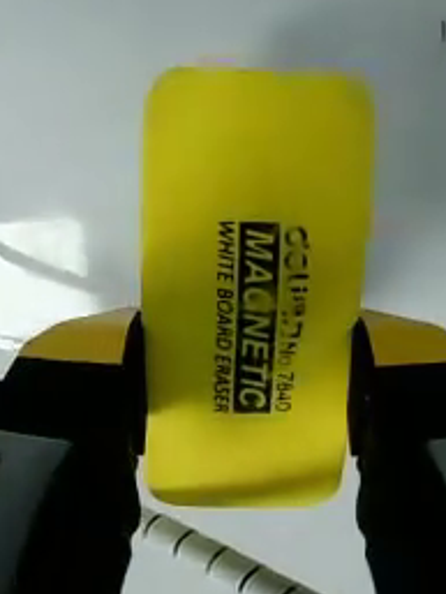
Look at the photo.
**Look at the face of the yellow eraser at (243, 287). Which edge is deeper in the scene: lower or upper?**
the lower edge

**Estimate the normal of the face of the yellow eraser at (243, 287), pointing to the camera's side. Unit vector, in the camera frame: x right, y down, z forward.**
[-0.02, 0.30, -0.95]

